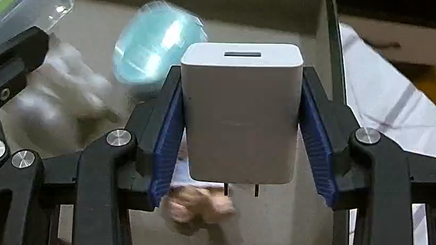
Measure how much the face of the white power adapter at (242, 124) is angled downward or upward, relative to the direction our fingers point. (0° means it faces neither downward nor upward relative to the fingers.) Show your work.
Normal (right, down, forward): (-0.13, 0.52, -0.84)
Fingers: (0.06, -0.60, 0.79)
Result: 6 degrees up

